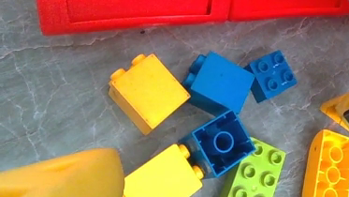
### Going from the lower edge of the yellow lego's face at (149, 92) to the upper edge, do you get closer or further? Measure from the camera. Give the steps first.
Normal (right, down, forward): [0.18, -0.22, -0.96]
Result: Further

